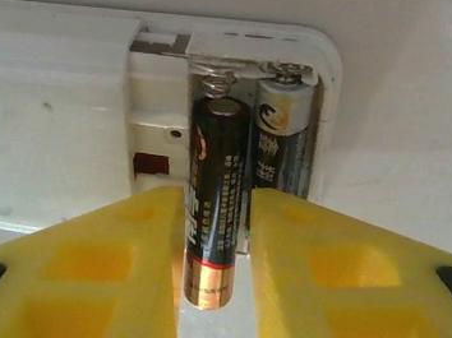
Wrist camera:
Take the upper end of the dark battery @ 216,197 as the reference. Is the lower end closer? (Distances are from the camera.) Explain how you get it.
Ends: lower 205,309; upper 226,97
Axis, upper to lower (right, down, forward): (-0.09, 0.77, 0.63)
Result: No

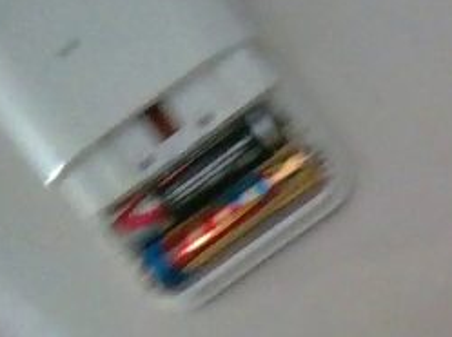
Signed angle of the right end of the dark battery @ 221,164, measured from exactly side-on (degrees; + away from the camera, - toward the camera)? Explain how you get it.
Ends: right 277,120; left 165,209
Axis, left to right (right, down, forward): (0.76, -0.64, -0.08)
Result: -5

